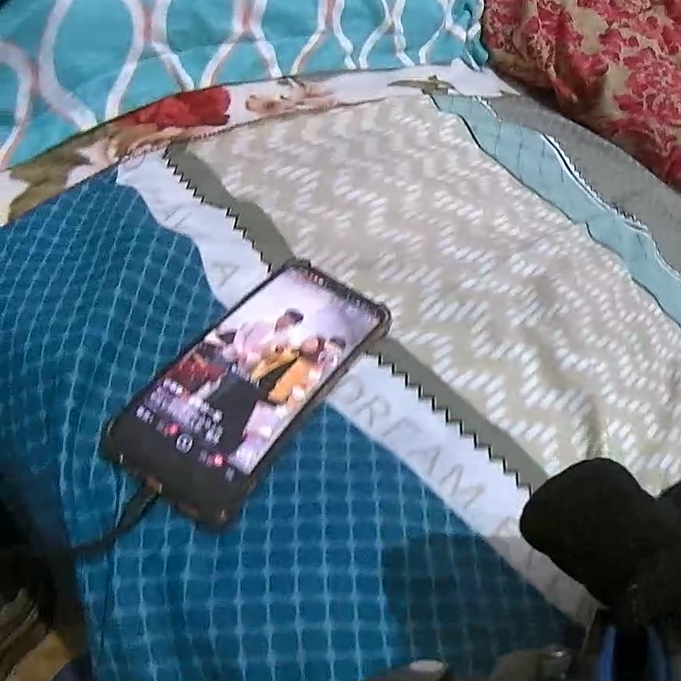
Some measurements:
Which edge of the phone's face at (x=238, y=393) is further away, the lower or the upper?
upper

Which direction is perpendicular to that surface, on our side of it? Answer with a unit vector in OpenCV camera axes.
[0.24, -0.68, -0.70]

